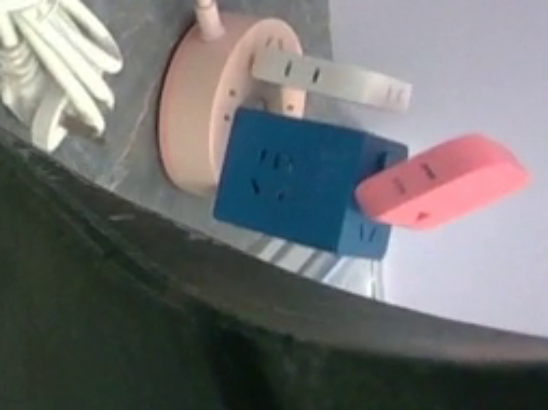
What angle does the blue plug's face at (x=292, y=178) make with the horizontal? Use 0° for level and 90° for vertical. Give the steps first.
Normal (right, down, forward): x=-0.40, y=-0.03, z=-0.92
Up: x=0.89, y=0.23, z=-0.38
Result: 89 degrees
